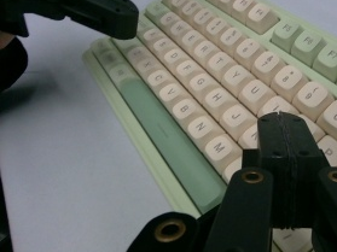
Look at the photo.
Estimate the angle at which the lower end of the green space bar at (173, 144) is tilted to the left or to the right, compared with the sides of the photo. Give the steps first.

Ends: lower (217, 204); upper (126, 80)
Result: Right by 37 deg

